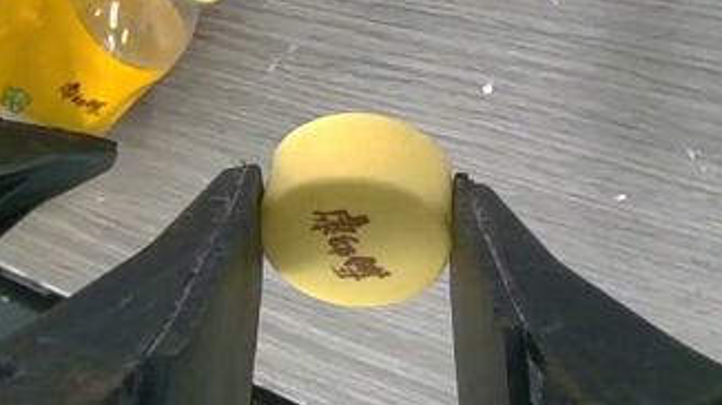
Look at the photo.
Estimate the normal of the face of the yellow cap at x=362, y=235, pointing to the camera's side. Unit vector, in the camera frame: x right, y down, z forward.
x=-0.07, y=0.65, z=-0.75

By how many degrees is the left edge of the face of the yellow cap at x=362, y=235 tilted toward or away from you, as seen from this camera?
Away from me by 6°

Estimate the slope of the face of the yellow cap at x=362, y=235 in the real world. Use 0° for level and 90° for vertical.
35°

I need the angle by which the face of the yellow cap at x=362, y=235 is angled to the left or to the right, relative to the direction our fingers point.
To the left by 3°

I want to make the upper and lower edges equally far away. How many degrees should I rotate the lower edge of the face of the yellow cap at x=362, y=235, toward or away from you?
Turn it toward me by 43°

